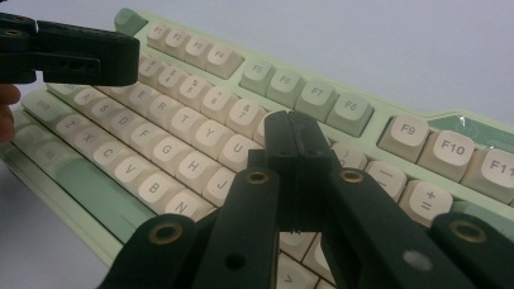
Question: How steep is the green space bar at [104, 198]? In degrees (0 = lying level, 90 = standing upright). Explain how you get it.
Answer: Ends: left [64, 165]; right [140, 230]
Axis, right to left (right, down, forward): x=-0.81, y=-0.42, z=0.42
Up: x=-0.14, y=-0.52, z=-0.84
Result: 1°

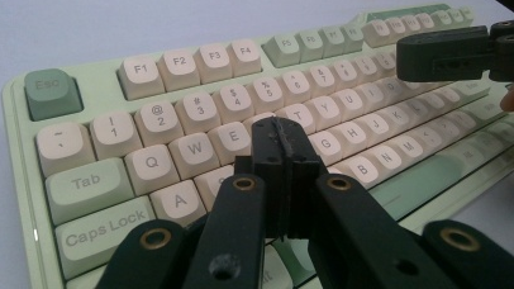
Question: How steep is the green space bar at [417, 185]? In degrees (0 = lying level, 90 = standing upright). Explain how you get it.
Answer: Ends: left [380, 207]; right [457, 160]
Axis, right to left (right, down, forward): x=-0.84, y=0.29, z=-0.46
Up: x=0.29, y=-0.45, z=-0.85
Result: 1°

